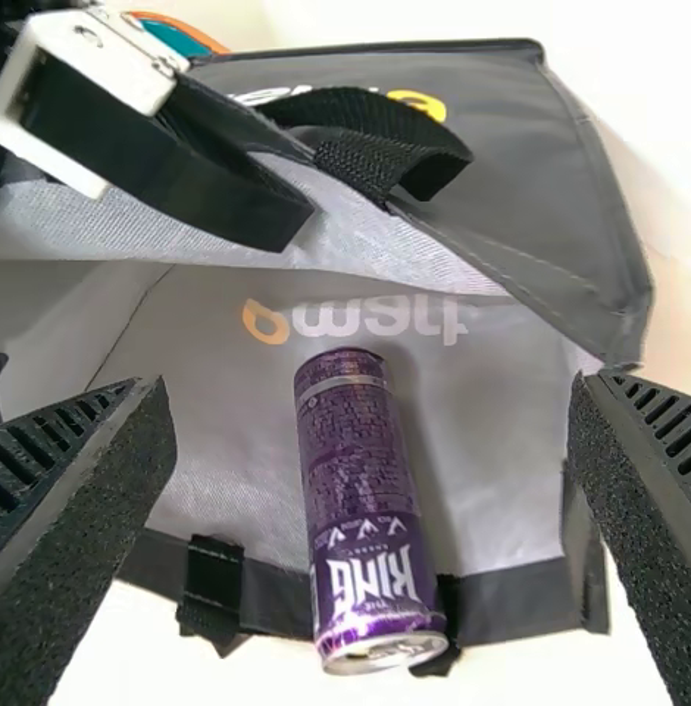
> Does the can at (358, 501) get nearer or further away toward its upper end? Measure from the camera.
Further away.
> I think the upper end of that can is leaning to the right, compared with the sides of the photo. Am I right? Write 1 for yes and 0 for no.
0
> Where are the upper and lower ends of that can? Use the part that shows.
(336, 349) and (383, 671)
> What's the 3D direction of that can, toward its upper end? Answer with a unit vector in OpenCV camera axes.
(-0.11, -0.73, 0.67)
